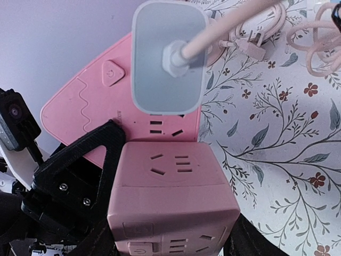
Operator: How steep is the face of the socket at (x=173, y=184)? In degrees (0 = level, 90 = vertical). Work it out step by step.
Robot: Normal (right, down, forward): x=0.07, y=-0.88, z=-0.46
Up: x=-0.82, y=-0.24, z=-0.52
Result: 67°.
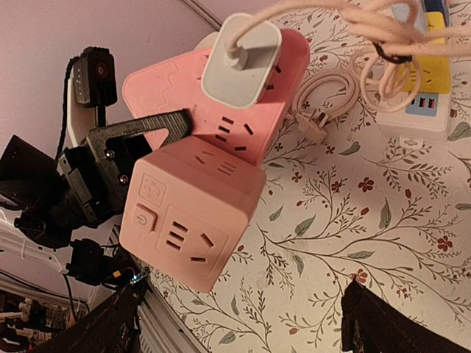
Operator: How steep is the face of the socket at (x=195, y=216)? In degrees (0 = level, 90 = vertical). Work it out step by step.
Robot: Normal (right, down, forward): x=-0.20, y=0.31, z=-0.93
Up: x=-0.67, y=-0.39, z=-0.64
Result: 53°.
